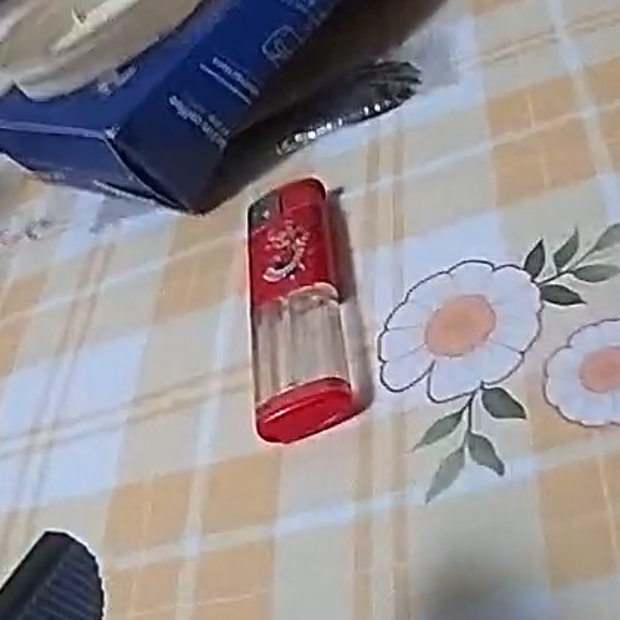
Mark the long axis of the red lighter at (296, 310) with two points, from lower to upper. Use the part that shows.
(310, 440) and (285, 181)
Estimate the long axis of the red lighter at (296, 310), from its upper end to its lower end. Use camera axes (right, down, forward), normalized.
x=0.08, y=0.69, z=-0.72
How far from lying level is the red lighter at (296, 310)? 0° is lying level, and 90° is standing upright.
3°.
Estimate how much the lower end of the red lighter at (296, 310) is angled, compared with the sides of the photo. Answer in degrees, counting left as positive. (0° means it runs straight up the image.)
-6
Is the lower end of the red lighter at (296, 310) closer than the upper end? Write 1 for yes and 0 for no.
1
